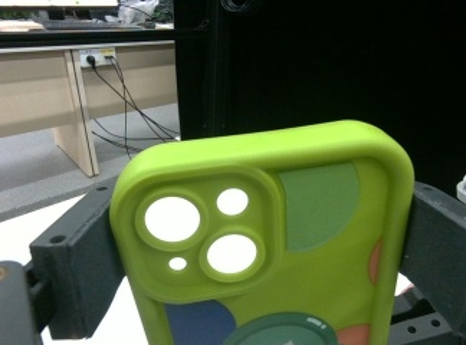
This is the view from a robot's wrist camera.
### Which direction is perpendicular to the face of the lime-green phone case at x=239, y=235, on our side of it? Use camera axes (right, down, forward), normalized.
[0.11, 0.33, -0.94]

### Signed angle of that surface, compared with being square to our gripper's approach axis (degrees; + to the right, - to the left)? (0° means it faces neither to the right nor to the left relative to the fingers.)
6

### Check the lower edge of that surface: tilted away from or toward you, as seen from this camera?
Away.

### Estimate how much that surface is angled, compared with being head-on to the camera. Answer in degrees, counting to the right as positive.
8

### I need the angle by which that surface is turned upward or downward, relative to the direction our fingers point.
Down by 2 degrees.

